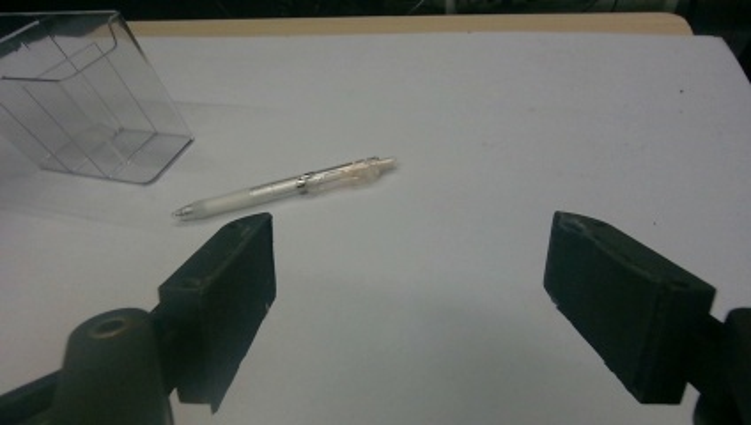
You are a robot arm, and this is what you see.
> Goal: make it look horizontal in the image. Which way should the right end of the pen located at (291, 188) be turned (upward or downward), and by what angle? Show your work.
Ends: right (396, 163); left (174, 216)
Result: turn it downward by 13 degrees
